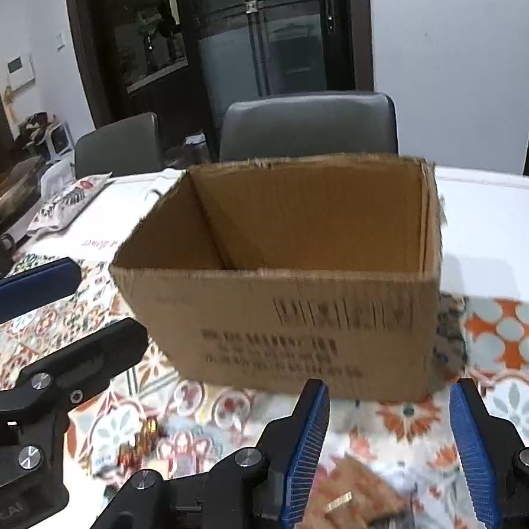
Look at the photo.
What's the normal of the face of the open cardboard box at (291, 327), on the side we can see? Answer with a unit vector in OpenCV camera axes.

(-0.30, 0.68, -0.66)

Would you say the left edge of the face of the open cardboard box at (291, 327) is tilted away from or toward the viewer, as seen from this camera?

away from the viewer

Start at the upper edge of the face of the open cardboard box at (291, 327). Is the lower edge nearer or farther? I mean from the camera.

farther

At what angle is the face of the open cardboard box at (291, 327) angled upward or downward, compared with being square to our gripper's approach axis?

32° downward

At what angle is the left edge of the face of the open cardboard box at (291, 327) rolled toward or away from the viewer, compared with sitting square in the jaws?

4° away from the viewer

